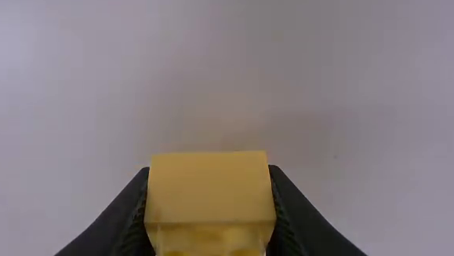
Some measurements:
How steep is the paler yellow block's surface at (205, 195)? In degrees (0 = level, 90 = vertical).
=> 55 degrees.
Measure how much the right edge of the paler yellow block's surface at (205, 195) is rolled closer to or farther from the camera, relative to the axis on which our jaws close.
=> 1 degree closer to the camera.
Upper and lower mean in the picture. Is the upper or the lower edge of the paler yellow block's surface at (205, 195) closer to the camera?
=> The lower edge.
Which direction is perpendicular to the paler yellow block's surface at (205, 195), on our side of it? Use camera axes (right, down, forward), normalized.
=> x=0.01, y=-0.52, z=-0.86
